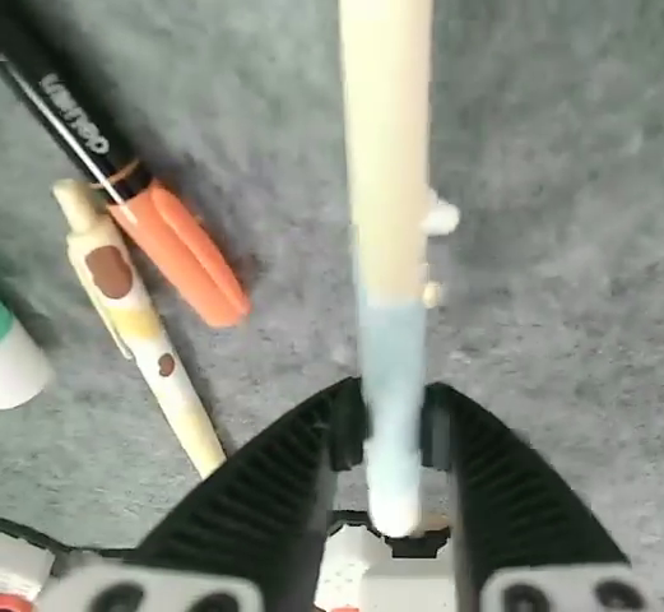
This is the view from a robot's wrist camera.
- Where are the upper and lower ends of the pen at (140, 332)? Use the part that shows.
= (59, 181) and (214, 471)
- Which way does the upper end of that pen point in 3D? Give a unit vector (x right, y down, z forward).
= [-0.11, -0.69, -0.72]
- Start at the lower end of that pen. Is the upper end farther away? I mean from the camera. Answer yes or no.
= No.
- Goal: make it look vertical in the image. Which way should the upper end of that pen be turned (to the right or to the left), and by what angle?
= Turn it 28 degrees right.
